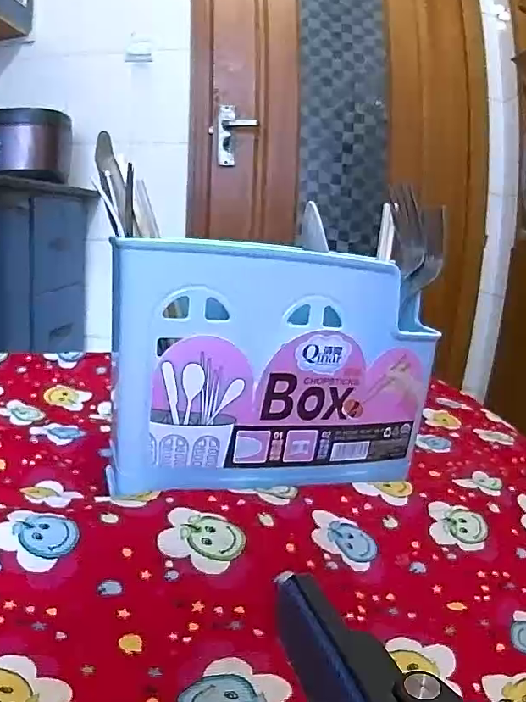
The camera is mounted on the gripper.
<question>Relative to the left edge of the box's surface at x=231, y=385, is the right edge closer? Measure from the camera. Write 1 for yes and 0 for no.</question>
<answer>0</answer>
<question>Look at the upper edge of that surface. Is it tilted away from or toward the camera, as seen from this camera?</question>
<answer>toward</answer>
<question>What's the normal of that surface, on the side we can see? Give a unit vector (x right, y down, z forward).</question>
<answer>(0.25, 0.23, -0.94)</answer>
